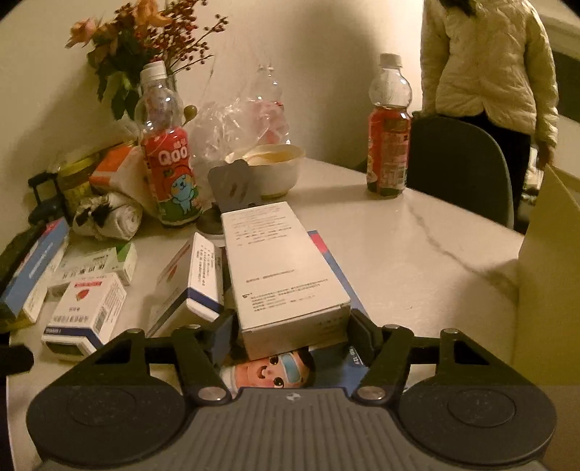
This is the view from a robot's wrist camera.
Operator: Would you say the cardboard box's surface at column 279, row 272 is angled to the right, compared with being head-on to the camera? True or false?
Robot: false
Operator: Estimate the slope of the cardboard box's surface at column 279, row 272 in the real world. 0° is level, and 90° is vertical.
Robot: 3 degrees
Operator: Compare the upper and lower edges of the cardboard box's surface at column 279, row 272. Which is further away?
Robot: the upper edge
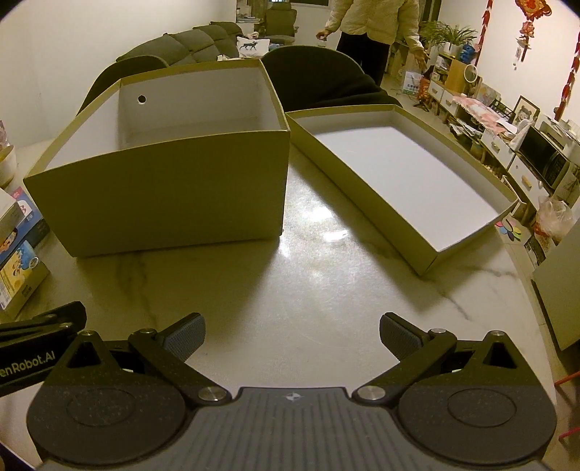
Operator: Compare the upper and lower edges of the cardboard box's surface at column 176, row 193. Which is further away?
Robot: the lower edge
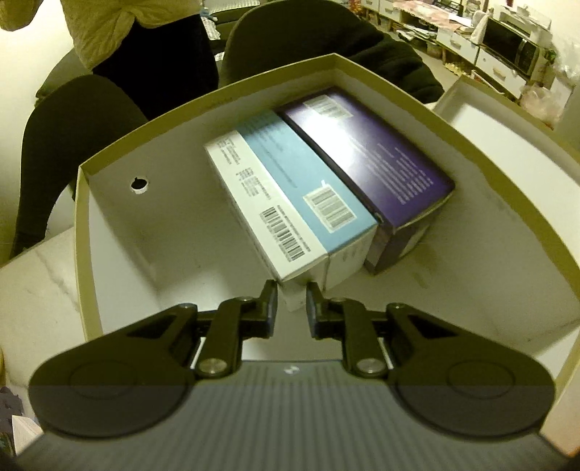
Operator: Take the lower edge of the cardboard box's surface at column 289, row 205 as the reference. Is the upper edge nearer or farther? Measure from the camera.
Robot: farther
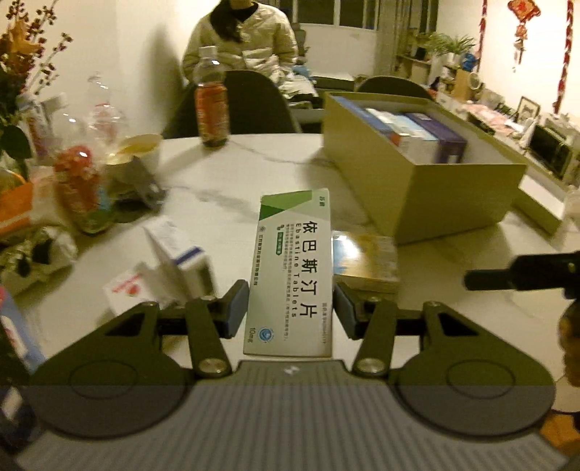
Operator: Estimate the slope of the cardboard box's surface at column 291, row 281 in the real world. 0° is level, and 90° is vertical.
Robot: 21 degrees
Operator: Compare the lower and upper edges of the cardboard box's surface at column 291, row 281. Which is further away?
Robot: the upper edge
